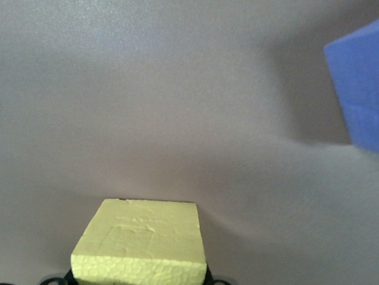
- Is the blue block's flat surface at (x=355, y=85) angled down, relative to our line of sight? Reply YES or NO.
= YES
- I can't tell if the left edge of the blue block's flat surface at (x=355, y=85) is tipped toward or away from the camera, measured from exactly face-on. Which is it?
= away
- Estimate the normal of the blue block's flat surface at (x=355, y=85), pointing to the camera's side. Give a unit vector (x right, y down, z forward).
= x=-0.91, y=0.41, z=0.02
